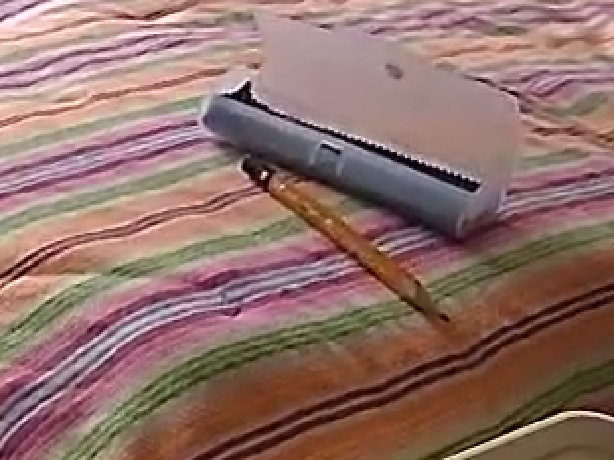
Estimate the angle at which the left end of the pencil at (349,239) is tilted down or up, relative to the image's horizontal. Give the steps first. Ends: left (245,161); right (449,322)
Result: 38 degrees up
